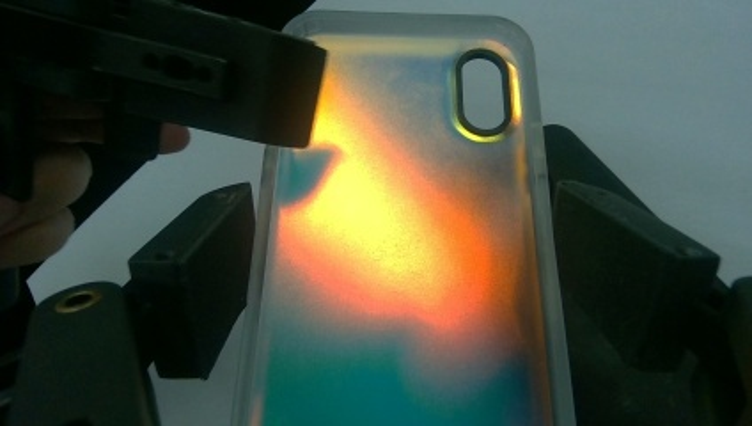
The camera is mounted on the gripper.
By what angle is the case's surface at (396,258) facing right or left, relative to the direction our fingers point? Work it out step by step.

Normal (right, down, forward): (-0.02, -0.25, -0.97)
Fingers: (-0.01, -0.29, 0.96)
Result: Left by 2 degrees

